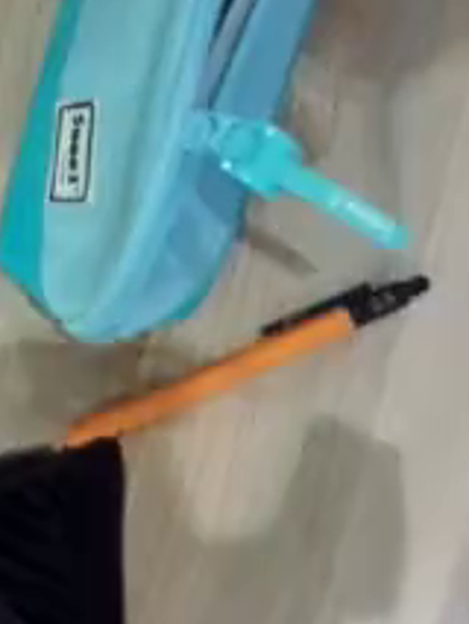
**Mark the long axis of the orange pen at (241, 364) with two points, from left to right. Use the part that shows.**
(64, 449) and (426, 276)

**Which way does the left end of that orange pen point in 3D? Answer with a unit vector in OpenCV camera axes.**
[-0.88, 0.41, -0.23]

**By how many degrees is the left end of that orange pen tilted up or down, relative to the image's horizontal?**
26° down

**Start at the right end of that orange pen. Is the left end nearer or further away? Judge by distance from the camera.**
nearer

